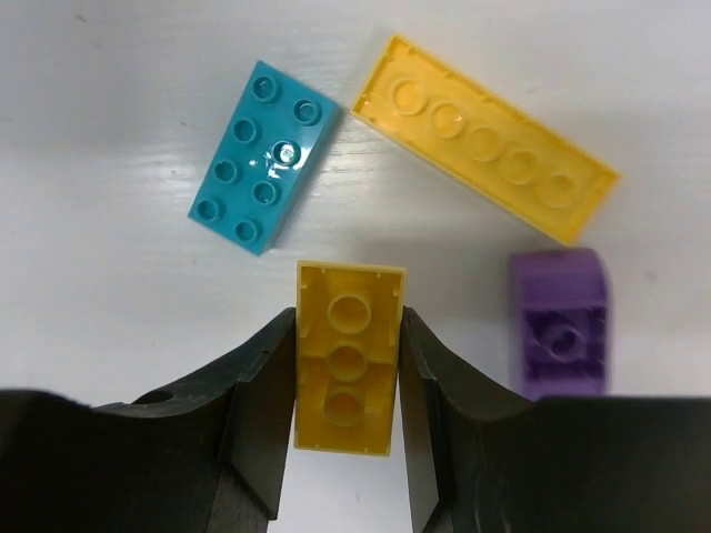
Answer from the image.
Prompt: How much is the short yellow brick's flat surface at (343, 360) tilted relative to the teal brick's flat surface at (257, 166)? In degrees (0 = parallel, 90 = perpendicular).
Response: 7°

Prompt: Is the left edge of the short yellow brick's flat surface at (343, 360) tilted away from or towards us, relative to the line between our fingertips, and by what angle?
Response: towards by 1°

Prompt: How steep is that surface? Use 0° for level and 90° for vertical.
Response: 7°

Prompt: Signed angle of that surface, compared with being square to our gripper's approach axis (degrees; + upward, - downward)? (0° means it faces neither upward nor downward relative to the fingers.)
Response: 42

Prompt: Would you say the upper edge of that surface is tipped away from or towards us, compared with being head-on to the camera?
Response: towards

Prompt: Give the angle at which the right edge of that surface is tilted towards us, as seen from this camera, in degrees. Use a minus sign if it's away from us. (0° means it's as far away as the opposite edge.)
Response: 2

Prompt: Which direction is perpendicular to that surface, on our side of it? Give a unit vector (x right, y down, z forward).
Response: x=-0.01, y=0.14, z=-0.99

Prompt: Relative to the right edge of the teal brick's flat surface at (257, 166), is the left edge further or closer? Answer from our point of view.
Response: further

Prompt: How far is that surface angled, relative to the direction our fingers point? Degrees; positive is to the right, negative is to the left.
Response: -4

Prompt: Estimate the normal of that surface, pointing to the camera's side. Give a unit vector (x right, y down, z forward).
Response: x=-0.09, y=0.22, z=-0.97

